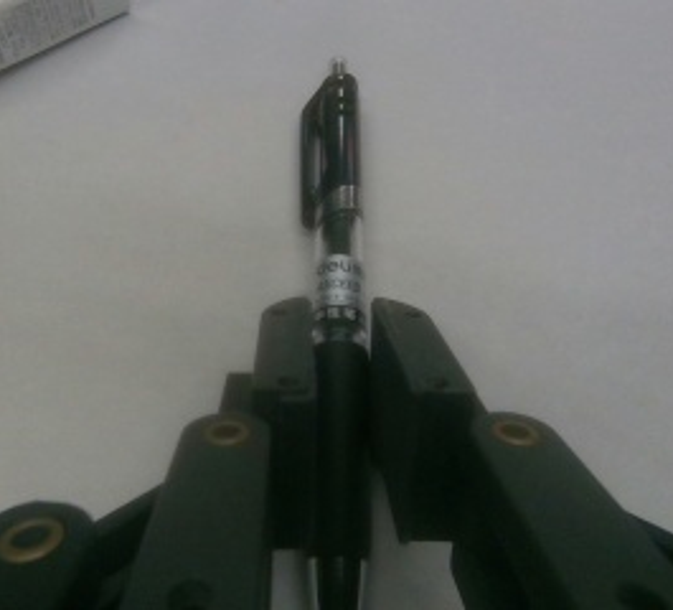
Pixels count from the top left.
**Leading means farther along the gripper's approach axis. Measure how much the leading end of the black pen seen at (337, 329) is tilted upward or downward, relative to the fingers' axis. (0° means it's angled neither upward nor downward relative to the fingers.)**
up by 38 degrees

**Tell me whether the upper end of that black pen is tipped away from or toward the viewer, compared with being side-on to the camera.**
away

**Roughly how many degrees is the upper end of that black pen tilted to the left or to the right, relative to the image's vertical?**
left by 2 degrees

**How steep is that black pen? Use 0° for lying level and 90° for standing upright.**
1 degree

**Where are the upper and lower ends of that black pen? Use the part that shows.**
(326, 60) and (348, 609)

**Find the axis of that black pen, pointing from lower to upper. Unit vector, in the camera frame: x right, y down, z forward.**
[-0.03, -0.82, 0.57]

